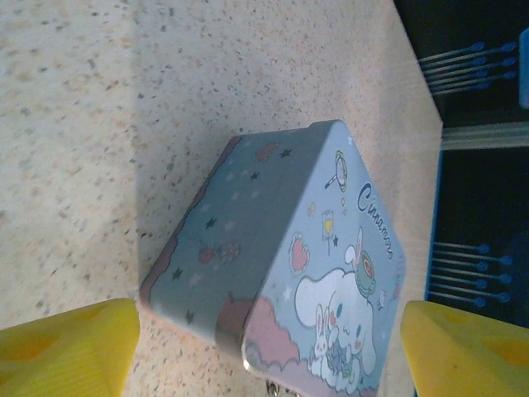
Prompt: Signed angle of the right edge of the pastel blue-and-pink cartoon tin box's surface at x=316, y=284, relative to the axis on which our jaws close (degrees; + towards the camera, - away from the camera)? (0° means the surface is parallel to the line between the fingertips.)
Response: -51

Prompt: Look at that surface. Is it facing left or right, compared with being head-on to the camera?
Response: Right.

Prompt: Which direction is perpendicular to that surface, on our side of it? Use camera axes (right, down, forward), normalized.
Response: (0.77, 0.04, -0.64)

